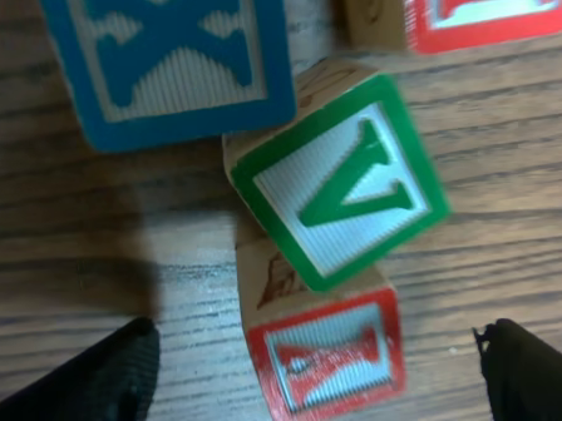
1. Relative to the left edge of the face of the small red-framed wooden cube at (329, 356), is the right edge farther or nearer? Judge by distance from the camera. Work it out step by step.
Normal (right, down, forward): x=0.11, y=0.40, z=-0.91
Result: Farther
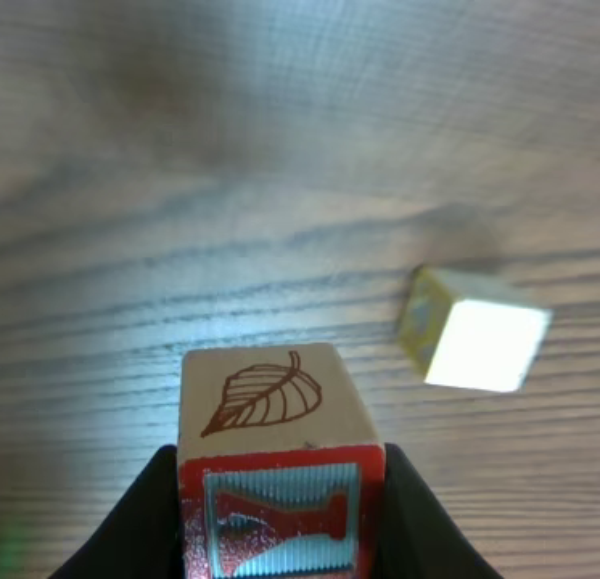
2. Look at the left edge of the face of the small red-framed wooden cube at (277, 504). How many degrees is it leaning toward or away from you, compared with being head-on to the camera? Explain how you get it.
Normal (right, down, forward): x=0.14, y=0.27, z=-0.95
Result: 7 degrees toward
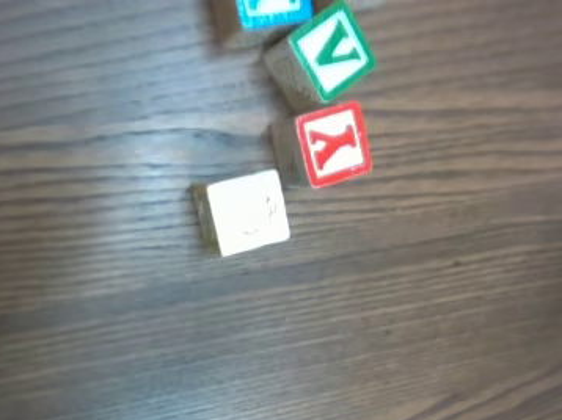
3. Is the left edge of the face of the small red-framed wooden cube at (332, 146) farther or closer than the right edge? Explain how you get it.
Normal (right, down, forward): x=0.36, y=0.02, z=-0.93
Result: Closer
